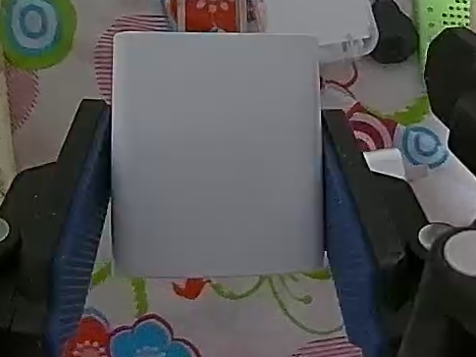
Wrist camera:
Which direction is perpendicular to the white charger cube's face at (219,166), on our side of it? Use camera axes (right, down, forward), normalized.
(0.06, 0.04, -1.00)
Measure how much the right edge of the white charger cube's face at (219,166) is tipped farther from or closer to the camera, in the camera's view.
2 deg farther from the camera
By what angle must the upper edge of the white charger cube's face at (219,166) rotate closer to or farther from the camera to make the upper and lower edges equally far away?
Turn it 1 deg farther from the camera
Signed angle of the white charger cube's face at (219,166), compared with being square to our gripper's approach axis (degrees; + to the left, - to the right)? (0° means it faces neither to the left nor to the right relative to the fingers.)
0
